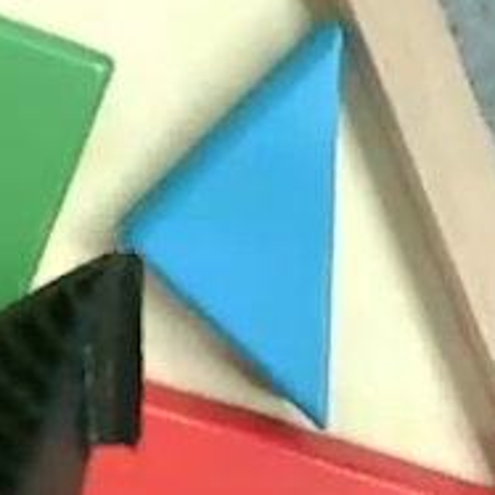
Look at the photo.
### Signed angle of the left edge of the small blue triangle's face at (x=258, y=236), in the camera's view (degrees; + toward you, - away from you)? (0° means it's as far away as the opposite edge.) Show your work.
Normal (right, down, forward): (0.24, 0.25, -0.94)
Result: 15

